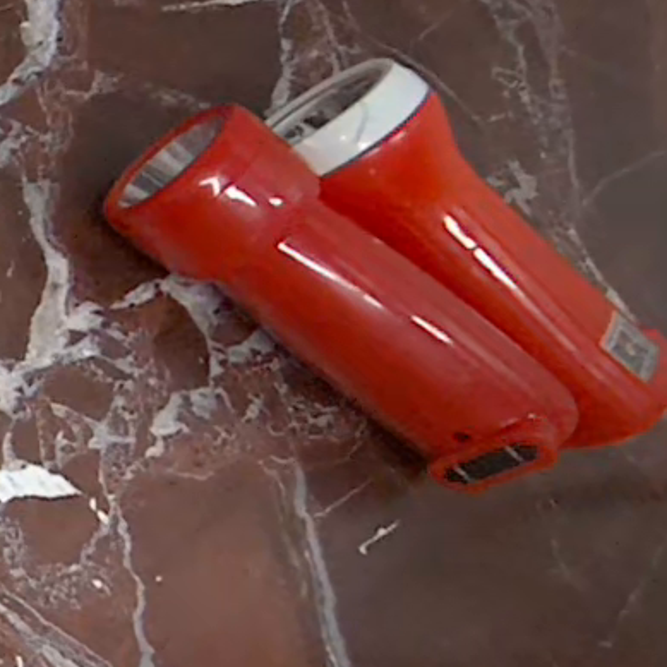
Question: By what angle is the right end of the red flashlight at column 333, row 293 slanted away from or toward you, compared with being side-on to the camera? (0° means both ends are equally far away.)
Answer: 24° away

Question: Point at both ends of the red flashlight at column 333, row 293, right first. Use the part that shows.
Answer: column 540, row 469 and column 157, row 144

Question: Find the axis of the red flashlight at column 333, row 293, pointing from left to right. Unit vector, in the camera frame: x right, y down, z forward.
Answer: x=0.61, y=0.67, z=0.42

